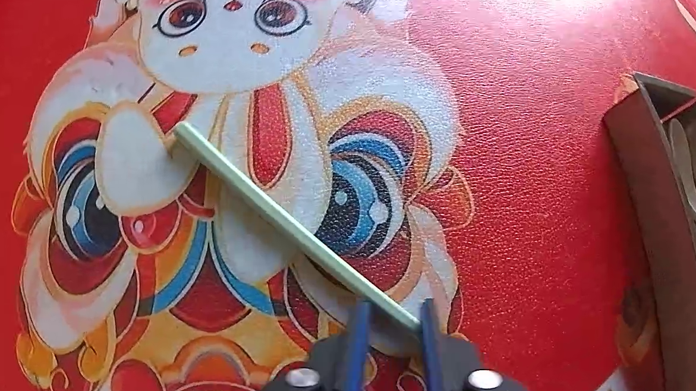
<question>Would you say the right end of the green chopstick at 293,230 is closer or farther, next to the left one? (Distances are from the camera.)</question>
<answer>closer</answer>
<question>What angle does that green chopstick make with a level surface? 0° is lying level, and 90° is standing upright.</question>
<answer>1 degree</answer>
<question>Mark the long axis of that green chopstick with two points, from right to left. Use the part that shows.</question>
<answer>418,330 and 176,124</answer>
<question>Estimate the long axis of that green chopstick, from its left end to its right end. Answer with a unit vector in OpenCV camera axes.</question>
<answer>(0.77, 0.63, -0.12)</answer>
